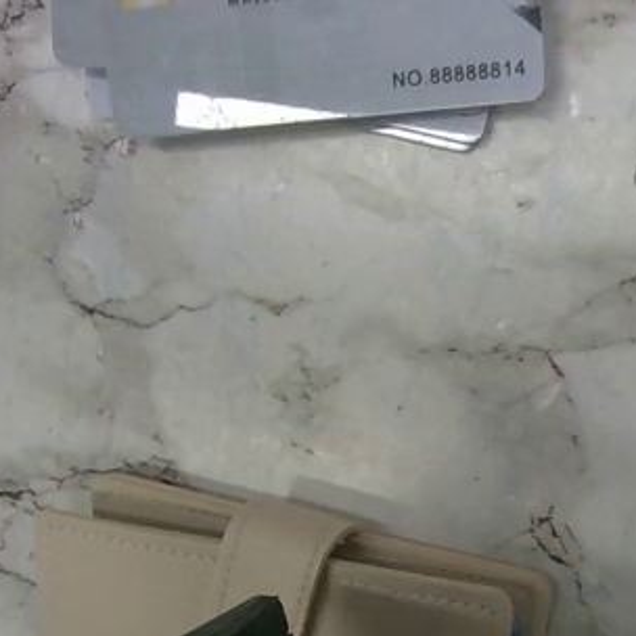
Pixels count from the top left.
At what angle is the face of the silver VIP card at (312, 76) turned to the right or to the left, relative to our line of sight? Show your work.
Normal (right, down, forward): x=-0.42, y=0.10, z=-0.90
Result: Left by 25 degrees
